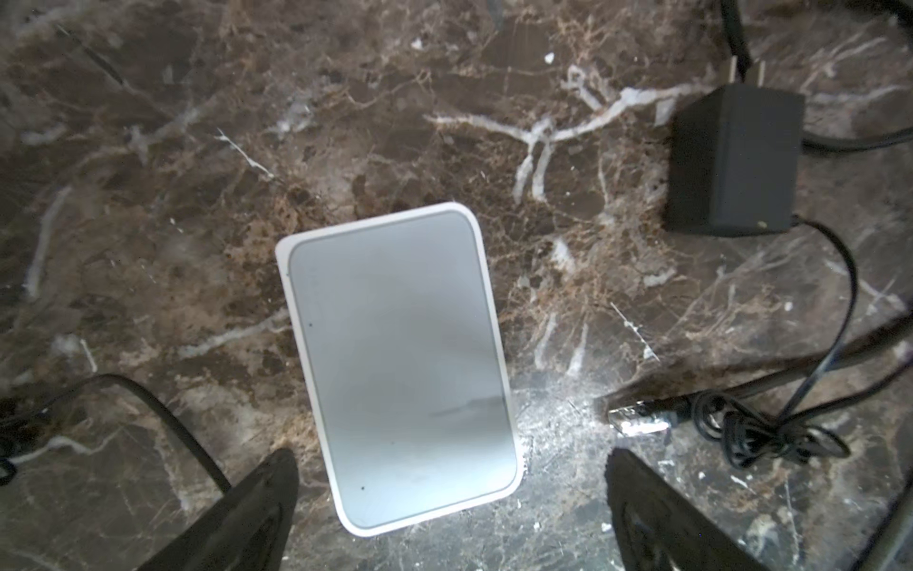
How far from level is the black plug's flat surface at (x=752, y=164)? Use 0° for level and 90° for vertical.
2°

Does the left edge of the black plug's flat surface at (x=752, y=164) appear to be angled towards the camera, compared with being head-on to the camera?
yes

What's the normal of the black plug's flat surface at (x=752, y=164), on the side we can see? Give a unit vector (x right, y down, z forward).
x=0.11, y=0.04, z=-0.99

